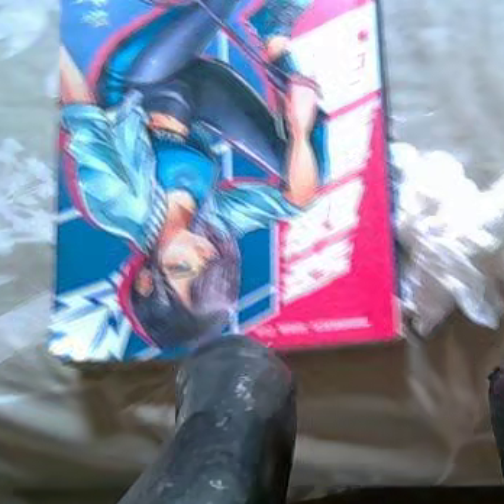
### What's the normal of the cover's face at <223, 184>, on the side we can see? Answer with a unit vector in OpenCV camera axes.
[-0.24, -0.27, -0.93]

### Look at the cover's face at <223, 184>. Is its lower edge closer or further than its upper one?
Closer.

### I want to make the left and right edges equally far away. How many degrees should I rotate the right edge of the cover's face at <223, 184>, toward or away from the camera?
Turn it 17° away from the camera.

